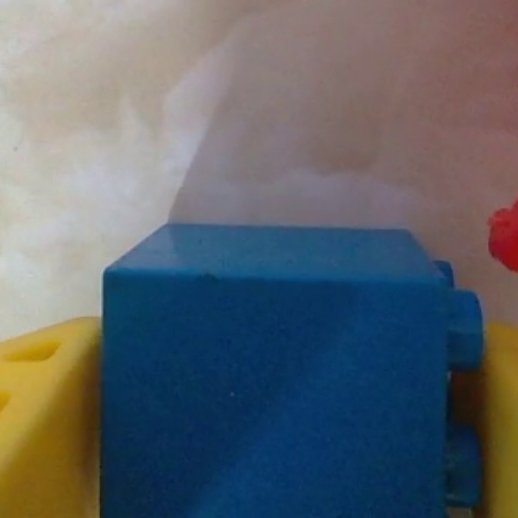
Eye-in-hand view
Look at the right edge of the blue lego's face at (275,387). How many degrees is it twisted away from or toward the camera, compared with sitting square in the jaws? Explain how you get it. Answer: Normal (right, down, forward): x=-0.07, y=0.20, z=-0.98
Line between the fingertips: x=1.00, y=0.01, z=-0.04
Result: 2° toward the camera.
